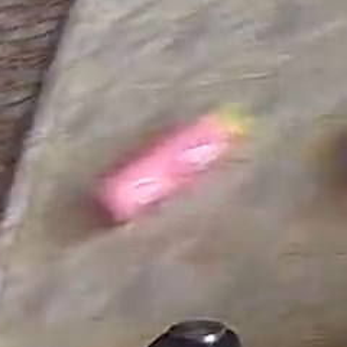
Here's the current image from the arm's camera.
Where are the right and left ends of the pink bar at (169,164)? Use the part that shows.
(238,118) and (101,211)
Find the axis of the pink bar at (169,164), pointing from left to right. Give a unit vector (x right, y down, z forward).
x=0.84, y=-0.53, z=0.09
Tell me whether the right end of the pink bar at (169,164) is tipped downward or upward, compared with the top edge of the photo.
up
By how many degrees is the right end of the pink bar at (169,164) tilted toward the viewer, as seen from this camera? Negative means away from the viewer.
-5
